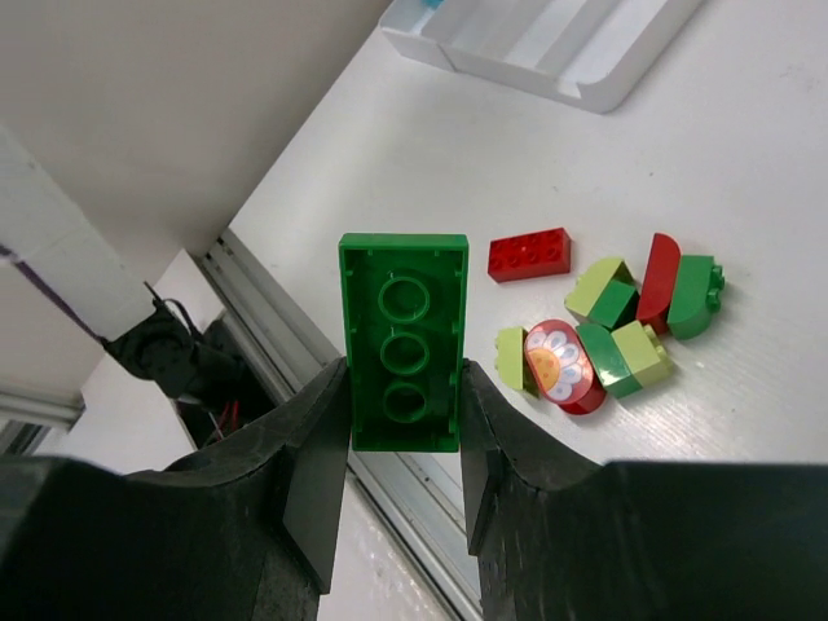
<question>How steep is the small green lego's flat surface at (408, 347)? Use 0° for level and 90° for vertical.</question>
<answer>59 degrees</answer>
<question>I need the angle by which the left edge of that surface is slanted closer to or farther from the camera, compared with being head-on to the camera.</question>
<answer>0 degrees</answer>
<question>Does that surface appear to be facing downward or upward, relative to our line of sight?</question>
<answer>down</answer>
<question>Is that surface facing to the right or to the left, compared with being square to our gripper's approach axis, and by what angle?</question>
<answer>right by 2 degrees</answer>
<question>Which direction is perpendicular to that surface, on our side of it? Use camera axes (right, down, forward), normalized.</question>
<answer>x=0.00, y=0.41, z=-0.91</answer>
